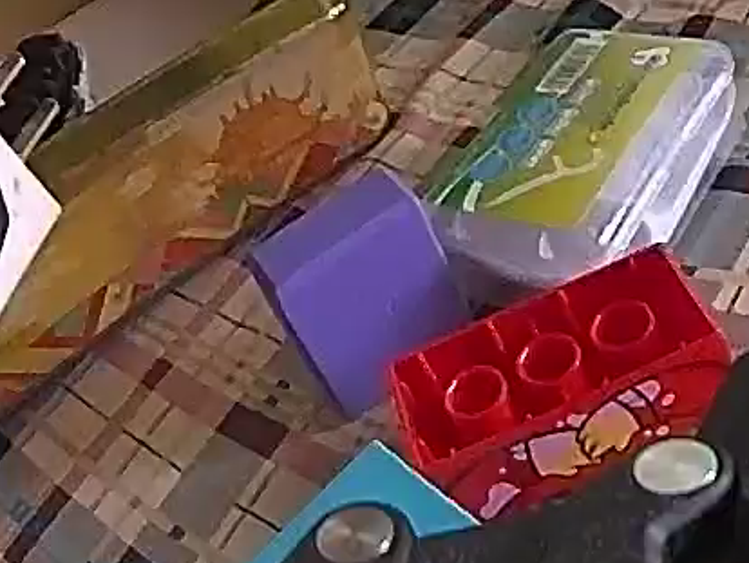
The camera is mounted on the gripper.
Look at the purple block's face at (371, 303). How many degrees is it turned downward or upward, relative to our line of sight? down by 29°
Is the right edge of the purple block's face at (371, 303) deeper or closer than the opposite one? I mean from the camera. deeper
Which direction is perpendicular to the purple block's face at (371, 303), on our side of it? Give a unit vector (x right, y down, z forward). (0.38, 0.43, -0.82)
